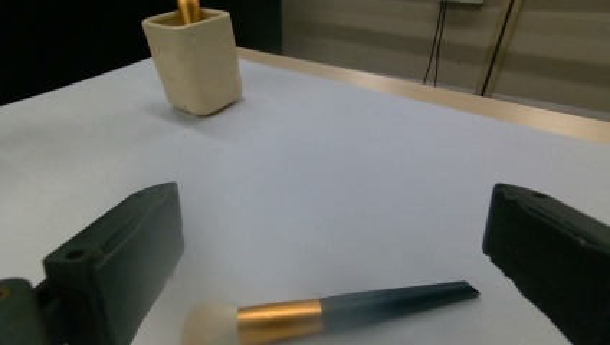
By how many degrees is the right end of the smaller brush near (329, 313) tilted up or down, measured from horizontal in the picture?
up by 8°
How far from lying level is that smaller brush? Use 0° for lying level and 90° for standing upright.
6°
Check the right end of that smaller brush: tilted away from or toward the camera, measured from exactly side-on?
away from the camera
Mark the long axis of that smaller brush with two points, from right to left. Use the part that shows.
(478, 292) and (183, 332)
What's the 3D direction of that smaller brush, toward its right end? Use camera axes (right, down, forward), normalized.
[0.99, -0.06, 0.16]
